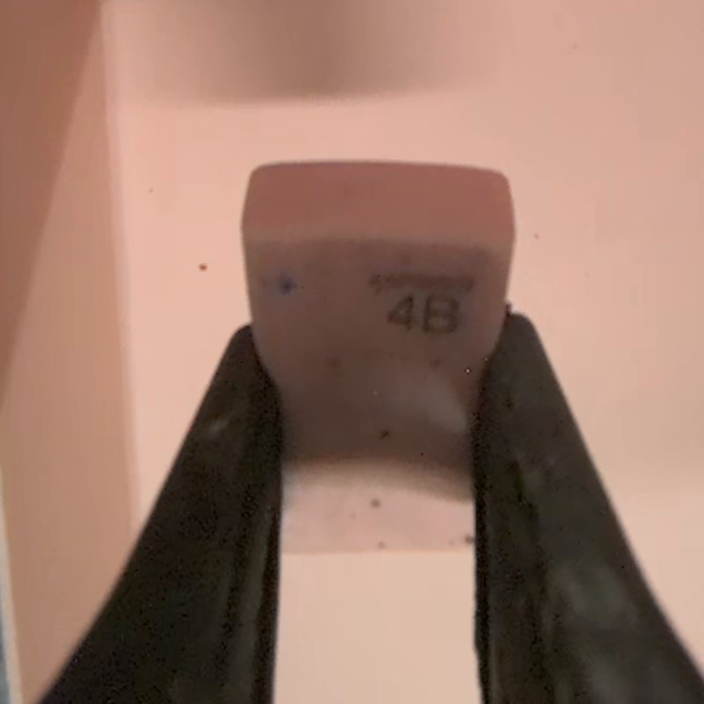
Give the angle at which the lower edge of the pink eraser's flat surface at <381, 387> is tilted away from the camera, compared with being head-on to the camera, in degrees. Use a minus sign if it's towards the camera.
47
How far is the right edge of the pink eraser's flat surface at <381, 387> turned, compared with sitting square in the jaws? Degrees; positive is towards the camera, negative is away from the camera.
2
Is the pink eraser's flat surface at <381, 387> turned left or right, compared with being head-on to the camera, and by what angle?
left by 2 degrees
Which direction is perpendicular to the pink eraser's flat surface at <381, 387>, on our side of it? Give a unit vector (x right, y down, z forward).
(-0.05, 0.71, -0.70)
